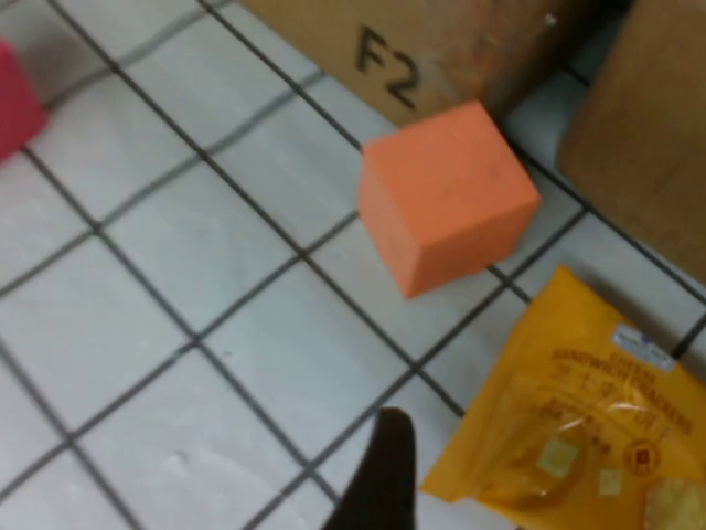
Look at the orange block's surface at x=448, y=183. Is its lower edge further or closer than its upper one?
Closer
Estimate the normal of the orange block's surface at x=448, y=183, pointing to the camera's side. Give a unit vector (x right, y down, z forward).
[0.01, -0.42, -0.91]
